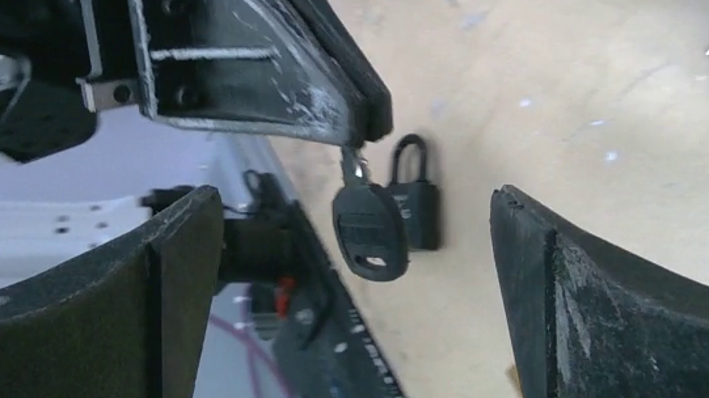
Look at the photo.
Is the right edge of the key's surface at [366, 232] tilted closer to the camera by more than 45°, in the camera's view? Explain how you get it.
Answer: Normal (right, down, forward): [-0.56, 0.30, -0.78]
Result: no
